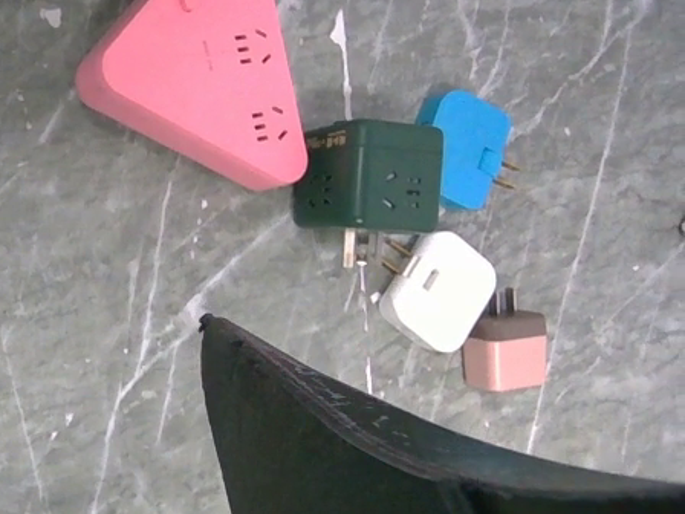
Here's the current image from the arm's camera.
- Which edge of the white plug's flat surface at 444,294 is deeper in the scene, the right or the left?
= right
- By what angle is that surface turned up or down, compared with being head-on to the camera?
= down by 5 degrees
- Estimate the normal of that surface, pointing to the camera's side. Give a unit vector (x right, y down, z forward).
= (0.57, 0.02, -0.82)
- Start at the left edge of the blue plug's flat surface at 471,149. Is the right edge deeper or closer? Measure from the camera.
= deeper
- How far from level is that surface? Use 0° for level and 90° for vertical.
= 1 degree
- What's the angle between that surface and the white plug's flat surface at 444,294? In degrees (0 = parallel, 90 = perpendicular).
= 3 degrees
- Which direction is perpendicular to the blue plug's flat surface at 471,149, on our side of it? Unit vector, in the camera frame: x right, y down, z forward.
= (0.60, 0.05, -0.80)
